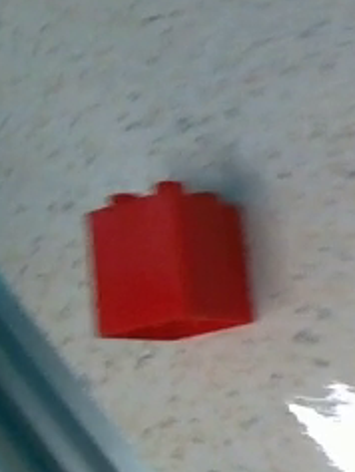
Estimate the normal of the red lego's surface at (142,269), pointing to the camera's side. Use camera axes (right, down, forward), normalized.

[-0.63, -0.17, -0.76]

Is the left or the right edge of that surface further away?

the left edge

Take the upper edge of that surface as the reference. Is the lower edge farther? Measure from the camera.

no

